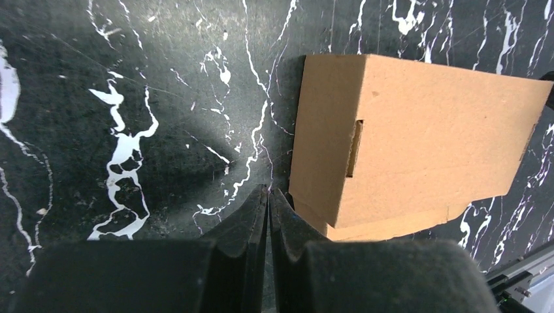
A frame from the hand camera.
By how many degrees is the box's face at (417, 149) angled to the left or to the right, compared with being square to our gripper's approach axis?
29 degrees to the right

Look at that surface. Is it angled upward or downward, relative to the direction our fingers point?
upward

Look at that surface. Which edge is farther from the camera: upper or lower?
the lower edge

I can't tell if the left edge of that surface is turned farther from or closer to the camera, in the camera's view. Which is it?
closer to the camera

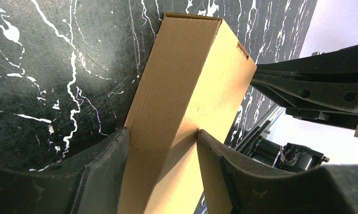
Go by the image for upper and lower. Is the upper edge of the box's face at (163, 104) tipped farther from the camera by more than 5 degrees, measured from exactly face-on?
yes

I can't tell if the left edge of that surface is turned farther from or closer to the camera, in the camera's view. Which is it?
farther from the camera

